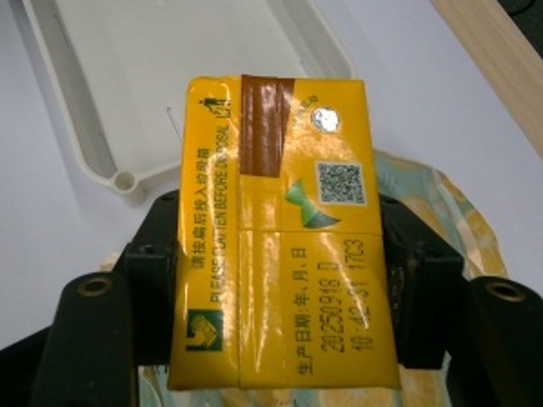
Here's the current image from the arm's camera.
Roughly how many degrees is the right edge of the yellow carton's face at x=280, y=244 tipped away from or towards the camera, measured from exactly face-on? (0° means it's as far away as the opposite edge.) 6 deg away from the camera
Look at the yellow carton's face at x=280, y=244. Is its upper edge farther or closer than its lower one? farther
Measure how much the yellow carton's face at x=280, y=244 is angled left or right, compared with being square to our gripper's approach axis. 1 deg left
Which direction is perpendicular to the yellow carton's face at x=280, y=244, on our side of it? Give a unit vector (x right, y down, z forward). (0.09, -0.27, -0.96)
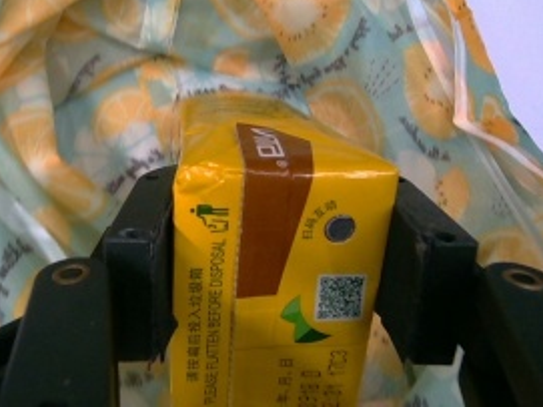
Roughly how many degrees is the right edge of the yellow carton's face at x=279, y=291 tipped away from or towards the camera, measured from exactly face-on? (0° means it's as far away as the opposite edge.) 13 deg away from the camera
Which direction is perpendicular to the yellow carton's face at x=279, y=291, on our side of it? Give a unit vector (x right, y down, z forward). (0.18, 0.33, -0.93)
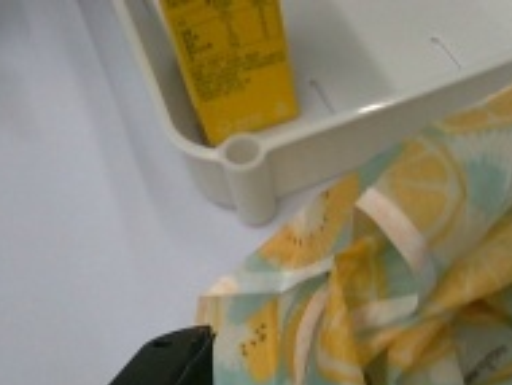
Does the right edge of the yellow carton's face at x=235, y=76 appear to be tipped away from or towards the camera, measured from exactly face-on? away from the camera
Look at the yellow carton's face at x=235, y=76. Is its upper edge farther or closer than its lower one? closer
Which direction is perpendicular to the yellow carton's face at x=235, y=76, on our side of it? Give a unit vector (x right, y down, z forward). (0.29, 0.69, -0.67)
